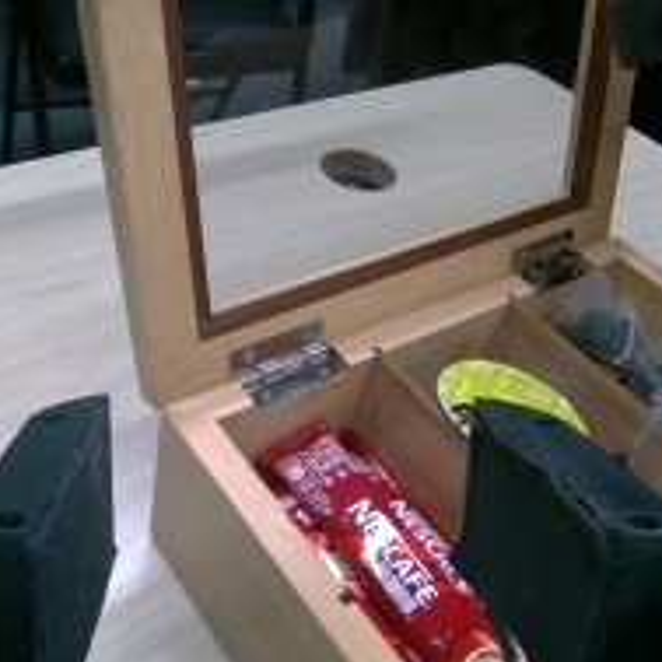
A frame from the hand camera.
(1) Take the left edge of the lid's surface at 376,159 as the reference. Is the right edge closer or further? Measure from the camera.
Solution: further
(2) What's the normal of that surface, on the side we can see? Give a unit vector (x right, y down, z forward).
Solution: (0.65, 0.18, -0.74)
